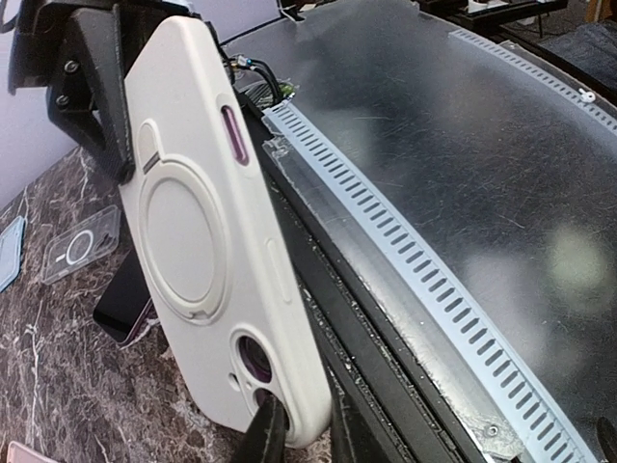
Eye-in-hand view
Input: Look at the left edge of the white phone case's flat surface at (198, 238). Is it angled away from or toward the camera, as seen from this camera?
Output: Away from the camera
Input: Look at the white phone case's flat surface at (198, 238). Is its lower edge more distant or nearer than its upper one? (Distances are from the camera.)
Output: More distant
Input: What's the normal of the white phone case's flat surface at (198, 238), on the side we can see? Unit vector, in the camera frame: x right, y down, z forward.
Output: x=-0.56, y=0.20, z=-0.80
